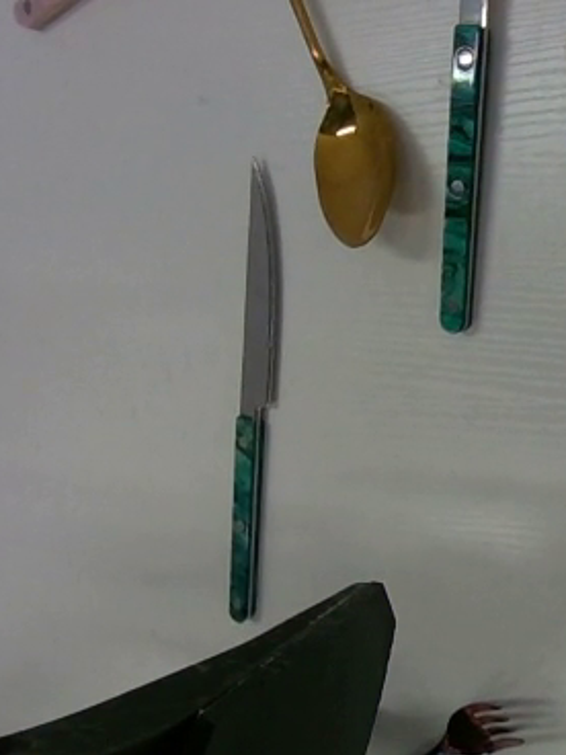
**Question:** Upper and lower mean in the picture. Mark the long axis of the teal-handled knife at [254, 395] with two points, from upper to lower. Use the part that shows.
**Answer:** [271, 162] and [240, 620]

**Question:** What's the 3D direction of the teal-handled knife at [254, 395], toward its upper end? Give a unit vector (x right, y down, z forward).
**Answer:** (0.09, -0.97, -0.24)

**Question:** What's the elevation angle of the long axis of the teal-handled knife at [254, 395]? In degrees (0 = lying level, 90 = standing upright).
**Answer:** 2°

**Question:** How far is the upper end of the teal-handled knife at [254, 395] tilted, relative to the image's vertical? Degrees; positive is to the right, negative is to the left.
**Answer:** 4

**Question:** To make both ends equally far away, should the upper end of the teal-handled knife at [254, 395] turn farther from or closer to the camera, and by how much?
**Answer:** Turn it 16° farther from the camera

